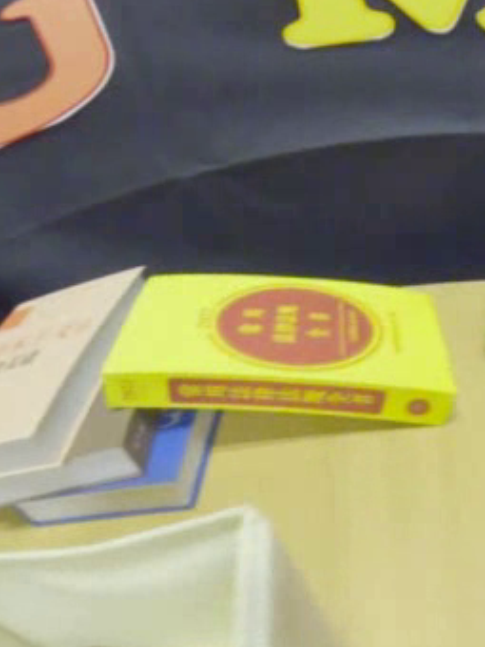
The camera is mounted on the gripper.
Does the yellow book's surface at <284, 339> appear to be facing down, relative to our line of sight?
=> No.
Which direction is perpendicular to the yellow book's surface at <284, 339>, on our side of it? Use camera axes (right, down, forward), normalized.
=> [0.01, -0.83, -0.56]
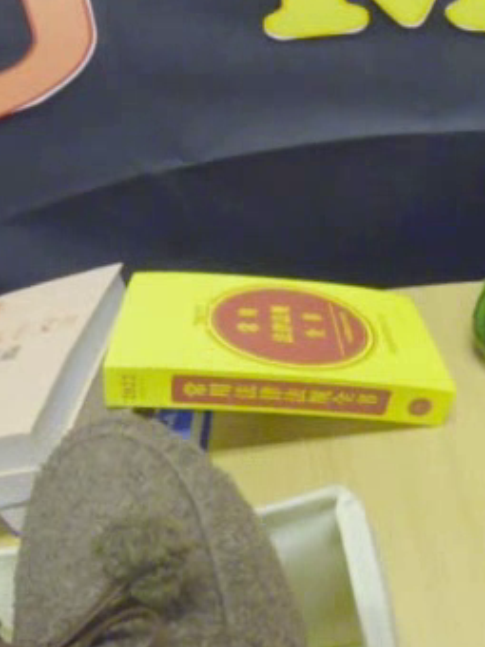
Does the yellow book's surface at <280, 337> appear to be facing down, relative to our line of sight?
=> No.
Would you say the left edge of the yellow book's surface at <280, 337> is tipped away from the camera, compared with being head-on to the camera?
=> No.
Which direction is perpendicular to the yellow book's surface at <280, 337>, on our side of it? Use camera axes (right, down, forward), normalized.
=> [0.11, -0.85, -0.52]
